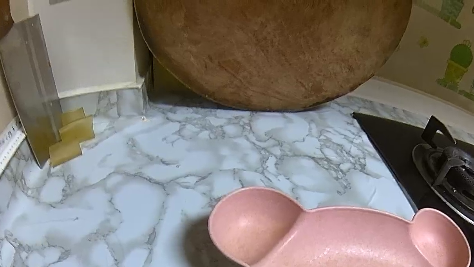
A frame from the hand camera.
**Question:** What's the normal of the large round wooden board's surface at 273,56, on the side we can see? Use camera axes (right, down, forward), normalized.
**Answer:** x=0.17, y=0.57, z=-0.80

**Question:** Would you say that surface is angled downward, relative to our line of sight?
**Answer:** yes

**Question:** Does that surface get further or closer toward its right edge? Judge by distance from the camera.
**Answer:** further

